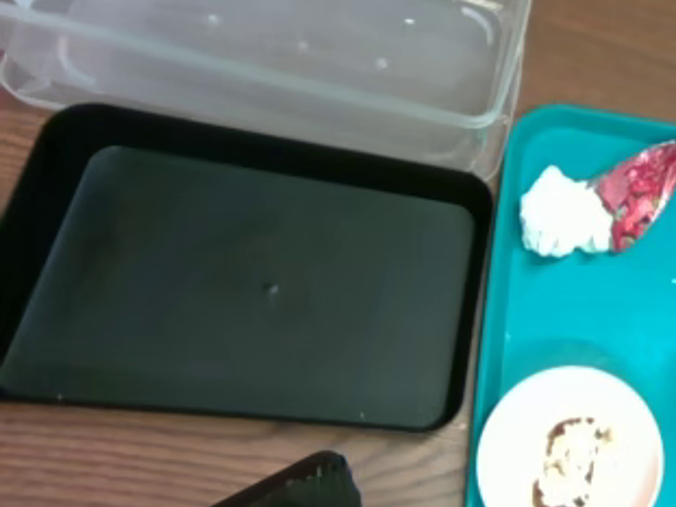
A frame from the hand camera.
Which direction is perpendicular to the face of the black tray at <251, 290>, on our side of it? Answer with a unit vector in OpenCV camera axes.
(-0.09, -0.33, -0.94)

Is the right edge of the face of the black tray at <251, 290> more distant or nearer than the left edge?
nearer

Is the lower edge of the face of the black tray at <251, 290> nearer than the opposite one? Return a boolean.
true

